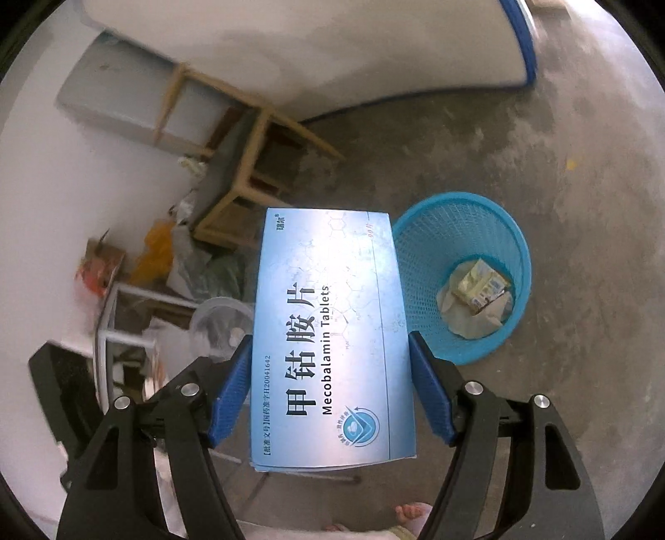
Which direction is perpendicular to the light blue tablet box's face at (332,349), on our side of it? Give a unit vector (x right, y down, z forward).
x=0.10, y=-0.50, z=-0.86

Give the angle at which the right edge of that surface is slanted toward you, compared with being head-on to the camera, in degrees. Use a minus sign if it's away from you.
-6

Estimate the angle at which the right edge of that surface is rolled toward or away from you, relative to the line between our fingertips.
Away by 5 deg.

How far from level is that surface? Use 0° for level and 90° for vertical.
52 deg.

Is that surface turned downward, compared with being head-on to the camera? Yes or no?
No.

